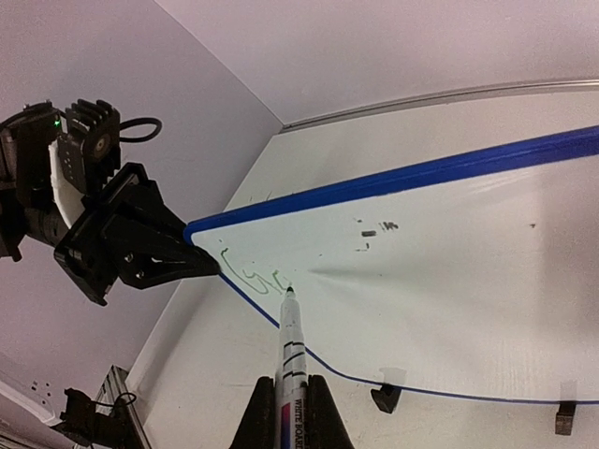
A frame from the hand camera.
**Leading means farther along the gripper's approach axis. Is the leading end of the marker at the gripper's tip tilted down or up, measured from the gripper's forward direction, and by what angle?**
10 deg down

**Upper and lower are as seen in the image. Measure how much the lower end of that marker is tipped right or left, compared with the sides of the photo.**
0 deg

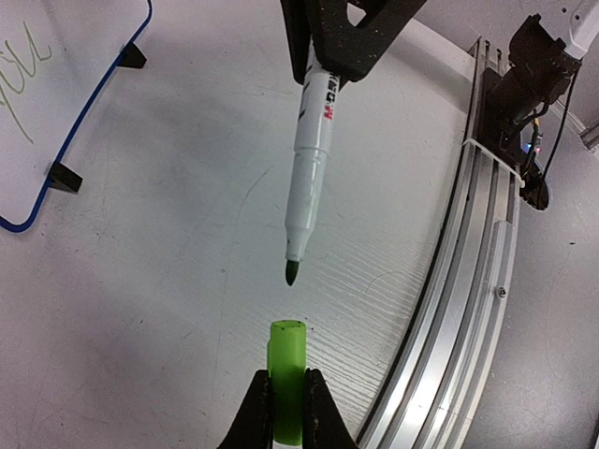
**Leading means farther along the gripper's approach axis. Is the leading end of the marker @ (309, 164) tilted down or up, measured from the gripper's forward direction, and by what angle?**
62 deg up

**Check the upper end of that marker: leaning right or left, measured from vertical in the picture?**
right

